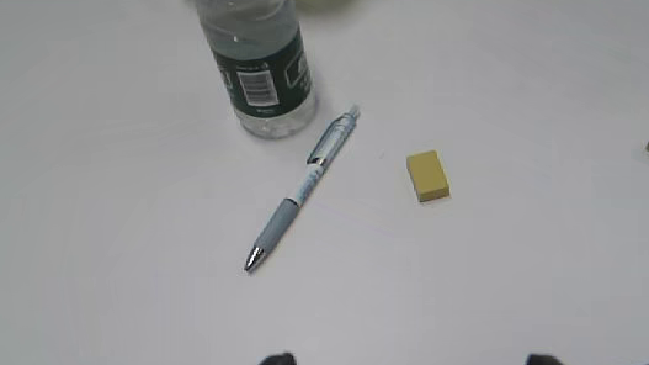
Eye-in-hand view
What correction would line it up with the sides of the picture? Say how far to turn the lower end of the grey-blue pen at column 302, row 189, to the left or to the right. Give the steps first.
Ends: lower column 247, row 272; upper column 356, row 105
Result: Turn it to the right by 33°
